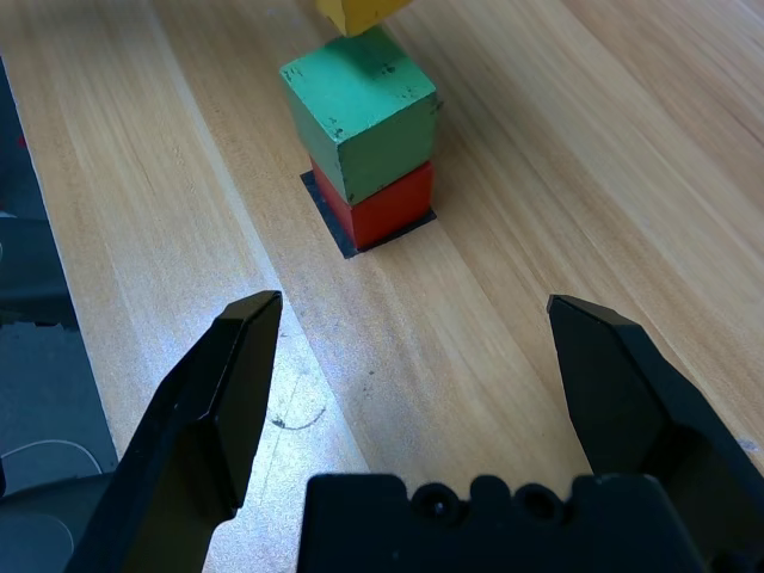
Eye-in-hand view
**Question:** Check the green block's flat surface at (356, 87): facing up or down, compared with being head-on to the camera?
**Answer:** up

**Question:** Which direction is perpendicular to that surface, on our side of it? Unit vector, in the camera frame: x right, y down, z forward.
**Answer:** x=-0.05, y=-0.37, z=-0.93

